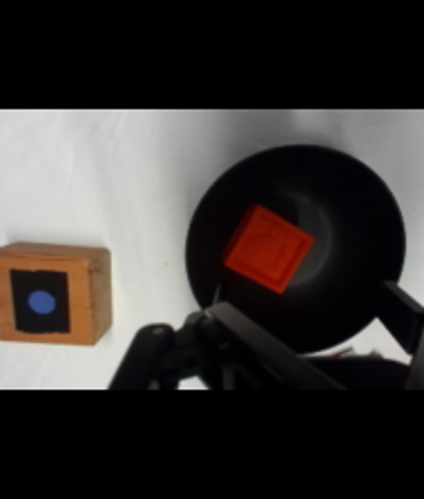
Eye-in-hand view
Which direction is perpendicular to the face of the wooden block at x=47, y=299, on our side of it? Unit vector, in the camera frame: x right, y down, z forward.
[-0.10, 0.23, -0.97]
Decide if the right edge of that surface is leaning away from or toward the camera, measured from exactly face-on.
Toward
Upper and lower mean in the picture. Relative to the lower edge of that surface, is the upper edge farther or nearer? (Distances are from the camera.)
Nearer
